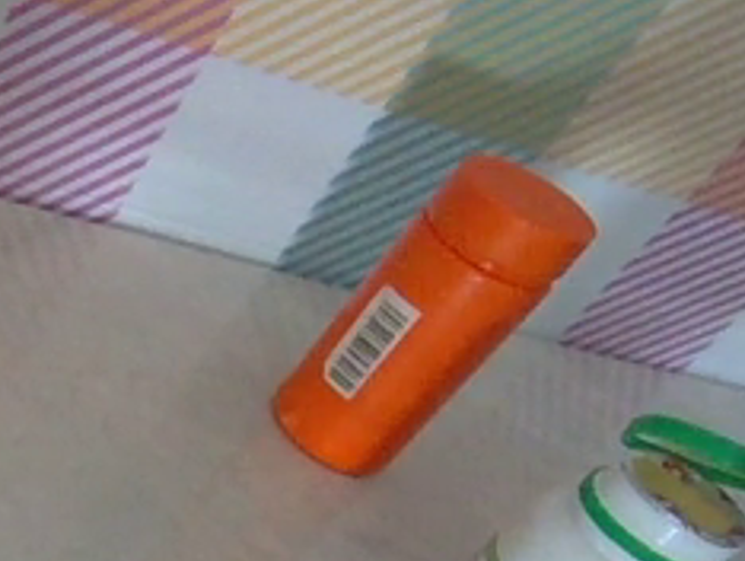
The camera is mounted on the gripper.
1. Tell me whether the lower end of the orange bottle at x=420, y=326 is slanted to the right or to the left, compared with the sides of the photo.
Left
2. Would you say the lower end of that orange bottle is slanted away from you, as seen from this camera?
Yes
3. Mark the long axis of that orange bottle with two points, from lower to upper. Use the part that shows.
x=316, y=462 and x=538, y=173
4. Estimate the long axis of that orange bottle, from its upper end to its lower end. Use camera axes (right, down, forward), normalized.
[-0.51, 0.79, 0.34]
